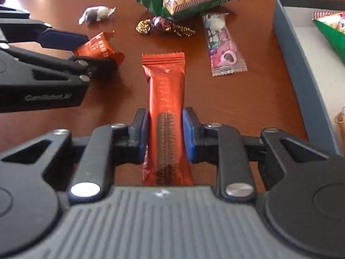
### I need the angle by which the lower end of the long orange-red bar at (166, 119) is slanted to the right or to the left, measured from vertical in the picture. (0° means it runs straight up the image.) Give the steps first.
Ends: lower (165, 185); upper (166, 51)
Result: 0 degrees

